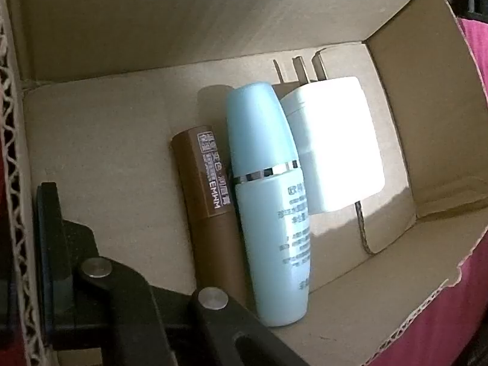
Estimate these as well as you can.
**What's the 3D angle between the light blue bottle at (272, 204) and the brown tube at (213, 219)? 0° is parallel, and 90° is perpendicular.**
4°

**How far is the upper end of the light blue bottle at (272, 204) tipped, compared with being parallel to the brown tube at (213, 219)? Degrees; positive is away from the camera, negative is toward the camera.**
1

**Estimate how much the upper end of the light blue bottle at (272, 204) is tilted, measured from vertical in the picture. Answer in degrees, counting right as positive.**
-9

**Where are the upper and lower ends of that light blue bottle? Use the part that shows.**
(245, 85) and (282, 325)

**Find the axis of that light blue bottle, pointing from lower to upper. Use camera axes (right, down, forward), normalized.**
(-0.21, -0.98, 0.00)

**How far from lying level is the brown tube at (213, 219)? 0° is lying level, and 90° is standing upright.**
2°

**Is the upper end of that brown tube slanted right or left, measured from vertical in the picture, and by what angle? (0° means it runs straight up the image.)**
12° left

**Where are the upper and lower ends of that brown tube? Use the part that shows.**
(189, 129) and (229, 310)

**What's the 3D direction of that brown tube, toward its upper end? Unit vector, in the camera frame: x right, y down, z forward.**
(-0.28, -0.96, -0.02)

